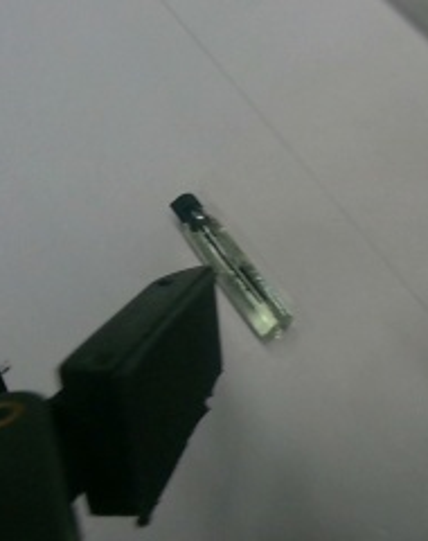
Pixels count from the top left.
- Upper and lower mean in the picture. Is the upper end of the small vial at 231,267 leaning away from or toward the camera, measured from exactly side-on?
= away from the camera
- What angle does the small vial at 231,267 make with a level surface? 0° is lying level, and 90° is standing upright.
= 3°
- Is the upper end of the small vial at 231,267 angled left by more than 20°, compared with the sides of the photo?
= yes
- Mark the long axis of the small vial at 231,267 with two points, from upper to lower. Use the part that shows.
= 178,196 and 280,334
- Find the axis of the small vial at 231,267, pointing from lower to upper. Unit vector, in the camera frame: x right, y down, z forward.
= (-0.52, -0.74, 0.43)
